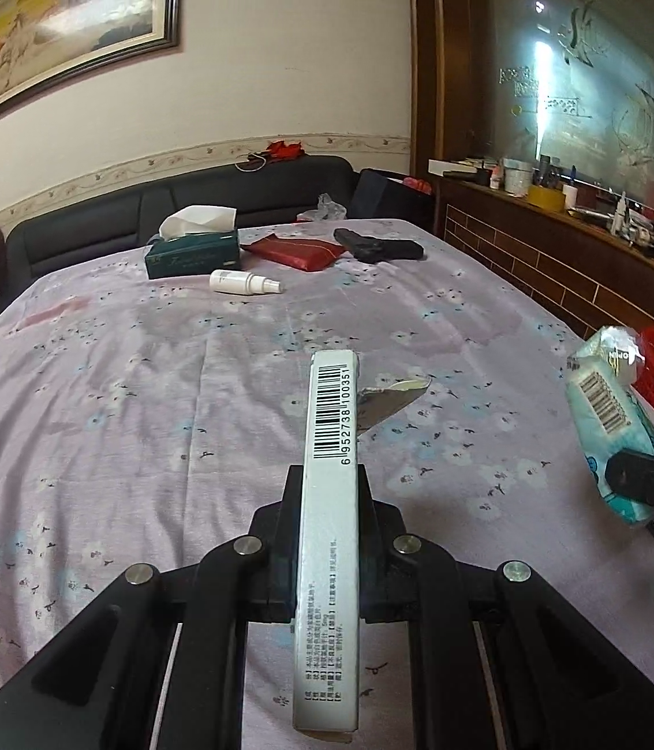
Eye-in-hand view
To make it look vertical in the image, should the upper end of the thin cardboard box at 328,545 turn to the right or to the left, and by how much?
turn it 2° left
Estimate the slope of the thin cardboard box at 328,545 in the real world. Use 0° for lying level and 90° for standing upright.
10°
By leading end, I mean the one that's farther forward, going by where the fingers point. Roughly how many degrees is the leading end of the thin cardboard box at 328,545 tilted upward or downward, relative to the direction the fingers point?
34° up
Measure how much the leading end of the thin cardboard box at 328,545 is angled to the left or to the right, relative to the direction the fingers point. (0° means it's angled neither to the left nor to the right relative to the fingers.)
2° right
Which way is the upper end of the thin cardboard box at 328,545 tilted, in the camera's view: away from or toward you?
away
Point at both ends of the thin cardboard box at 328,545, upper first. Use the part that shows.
334,350 and 321,735
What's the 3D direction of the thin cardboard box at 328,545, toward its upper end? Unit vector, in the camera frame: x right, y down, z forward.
[0.03, -0.74, 0.67]
